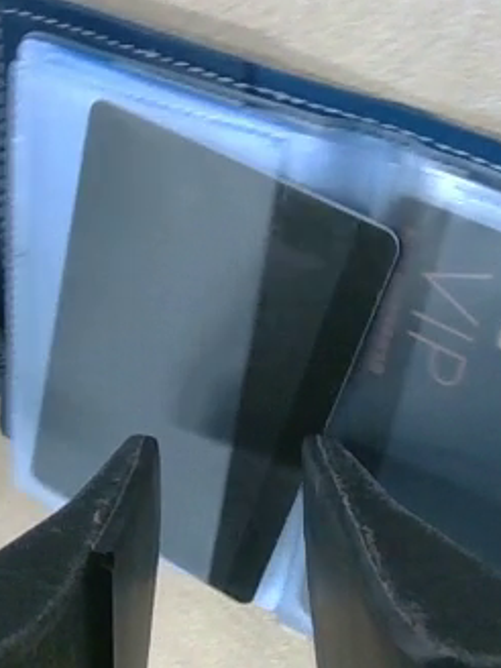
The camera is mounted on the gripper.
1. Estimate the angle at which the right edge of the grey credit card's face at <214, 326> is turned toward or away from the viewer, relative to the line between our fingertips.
Toward the viewer by 33°
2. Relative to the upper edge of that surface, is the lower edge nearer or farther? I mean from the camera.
Farther
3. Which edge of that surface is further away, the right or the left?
The left edge
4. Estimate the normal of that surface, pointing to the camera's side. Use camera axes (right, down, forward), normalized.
x=-0.54, y=0.33, z=-0.78
